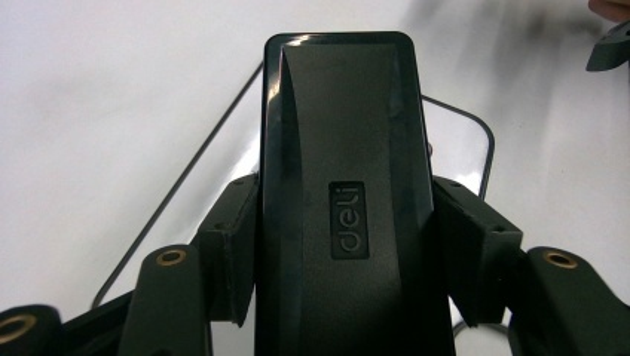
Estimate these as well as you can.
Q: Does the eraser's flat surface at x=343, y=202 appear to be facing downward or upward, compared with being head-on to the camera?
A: upward
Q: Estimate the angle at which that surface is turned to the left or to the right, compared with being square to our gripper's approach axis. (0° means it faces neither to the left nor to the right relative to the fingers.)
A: to the right by 2 degrees
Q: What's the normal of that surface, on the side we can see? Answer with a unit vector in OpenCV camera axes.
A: (0.03, -0.29, -0.96)
